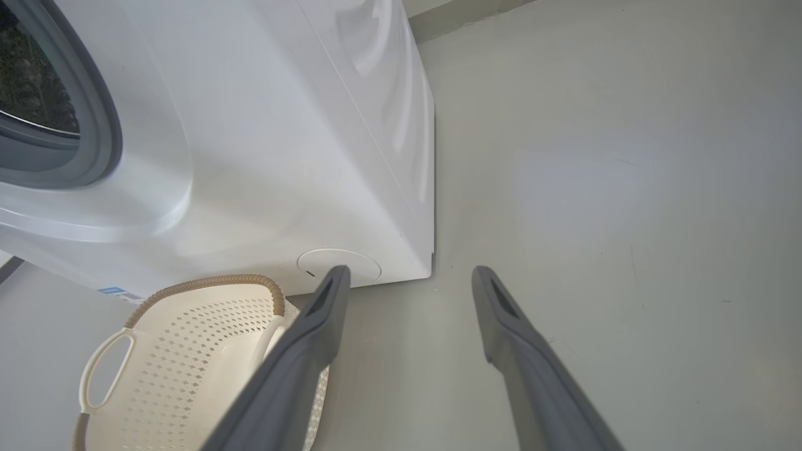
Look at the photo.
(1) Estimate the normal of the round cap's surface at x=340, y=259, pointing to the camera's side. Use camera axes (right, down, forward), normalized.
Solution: [-0.05, 0.83, -0.56]
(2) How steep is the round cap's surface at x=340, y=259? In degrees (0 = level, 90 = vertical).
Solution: 89°
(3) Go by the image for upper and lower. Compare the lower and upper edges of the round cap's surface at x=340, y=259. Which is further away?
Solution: Lower
